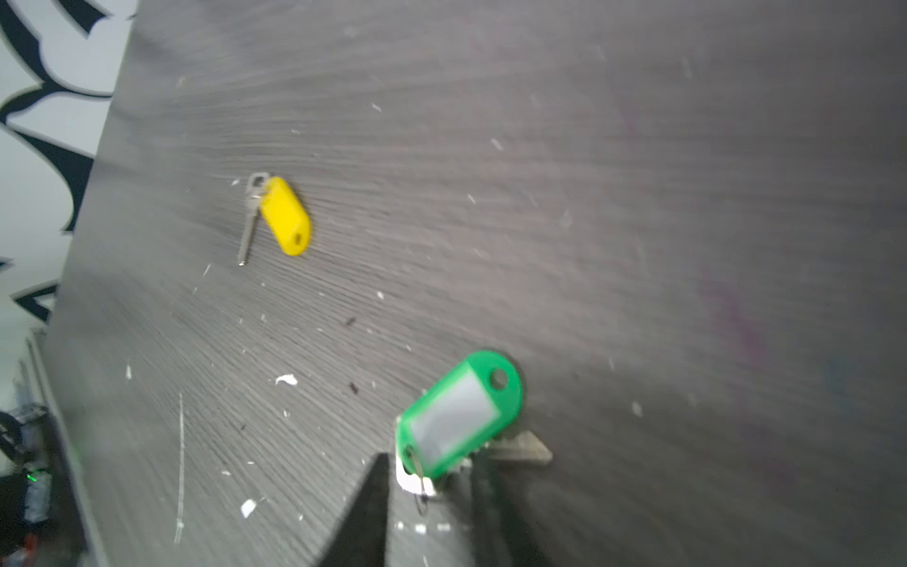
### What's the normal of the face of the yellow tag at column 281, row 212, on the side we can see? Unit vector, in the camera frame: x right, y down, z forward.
(-0.46, -0.12, -0.88)

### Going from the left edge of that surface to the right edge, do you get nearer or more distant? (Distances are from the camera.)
nearer

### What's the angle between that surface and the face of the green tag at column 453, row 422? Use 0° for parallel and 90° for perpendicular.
4°

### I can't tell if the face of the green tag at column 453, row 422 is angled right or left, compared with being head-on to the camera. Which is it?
left

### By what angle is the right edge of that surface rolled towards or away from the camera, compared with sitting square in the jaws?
30° towards the camera

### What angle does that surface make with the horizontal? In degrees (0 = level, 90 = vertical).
2°

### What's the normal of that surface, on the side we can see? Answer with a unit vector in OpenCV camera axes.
(-0.43, -0.18, -0.88)

